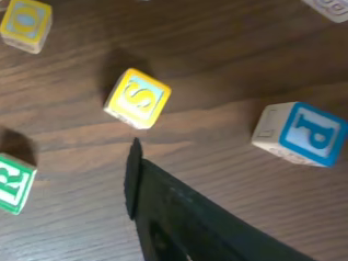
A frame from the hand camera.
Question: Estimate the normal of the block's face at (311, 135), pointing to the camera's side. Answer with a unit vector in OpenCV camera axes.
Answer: (0.29, -0.02, -0.96)

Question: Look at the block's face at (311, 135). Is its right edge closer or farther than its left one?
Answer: farther

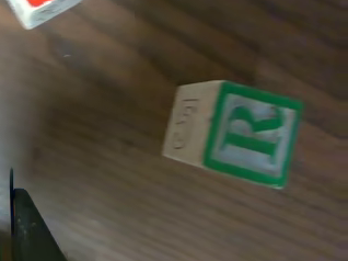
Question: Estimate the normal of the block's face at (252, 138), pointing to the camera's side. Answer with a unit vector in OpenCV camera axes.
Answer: (0.40, 0.04, -0.92)

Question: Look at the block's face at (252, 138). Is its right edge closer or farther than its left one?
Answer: farther

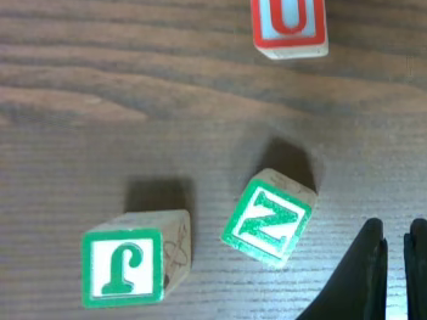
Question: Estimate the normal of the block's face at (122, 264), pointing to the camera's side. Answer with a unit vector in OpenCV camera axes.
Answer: (-0.30, 0.09, -0.95)

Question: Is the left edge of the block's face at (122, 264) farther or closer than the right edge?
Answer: farther

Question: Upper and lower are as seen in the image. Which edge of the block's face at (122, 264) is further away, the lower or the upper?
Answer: lower

